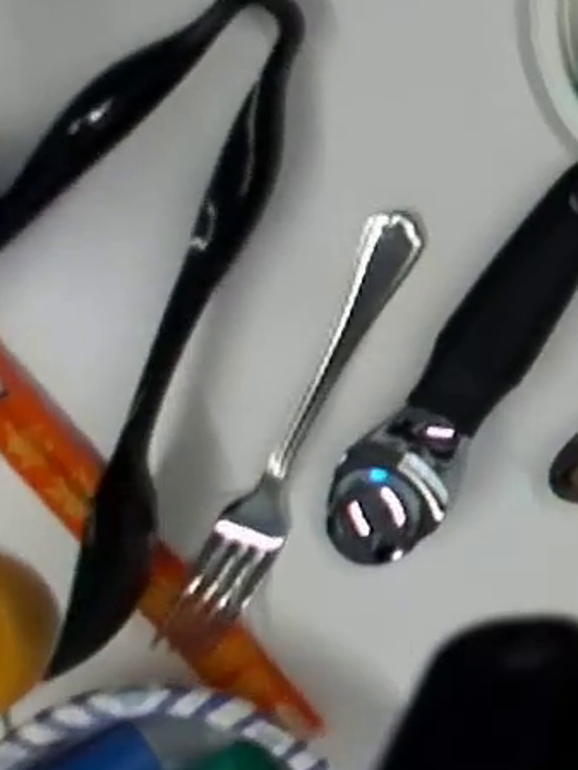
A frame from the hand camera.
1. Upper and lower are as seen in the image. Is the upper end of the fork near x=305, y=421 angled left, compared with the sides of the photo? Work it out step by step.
Ends: upper x=408, y=213; lower x=192, y=648
Result: no
